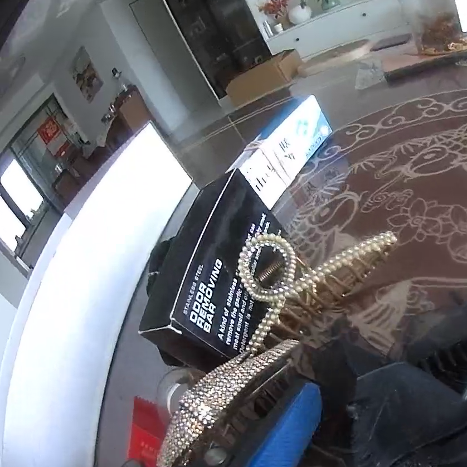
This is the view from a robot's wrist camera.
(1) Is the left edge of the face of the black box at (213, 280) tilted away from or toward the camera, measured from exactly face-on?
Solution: Toward the camera.
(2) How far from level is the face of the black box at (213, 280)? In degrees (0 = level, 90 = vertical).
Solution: 81°.
